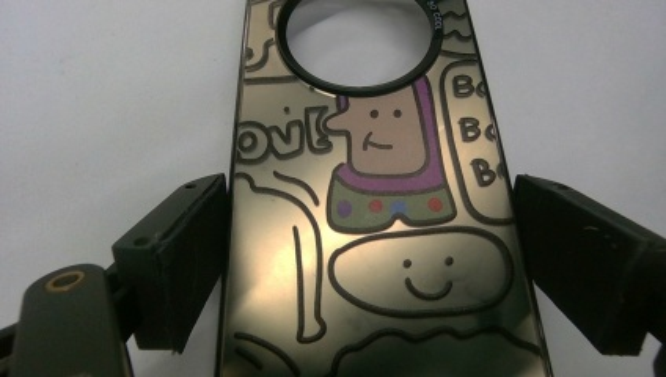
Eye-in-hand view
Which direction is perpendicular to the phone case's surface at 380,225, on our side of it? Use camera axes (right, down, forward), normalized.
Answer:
x=-0.02, y=-0.34, z=-0.94
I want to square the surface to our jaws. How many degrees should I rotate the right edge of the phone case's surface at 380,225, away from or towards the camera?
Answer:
Turn it 1 deg away from the camera
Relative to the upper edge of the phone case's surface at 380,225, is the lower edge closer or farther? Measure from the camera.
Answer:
Closer
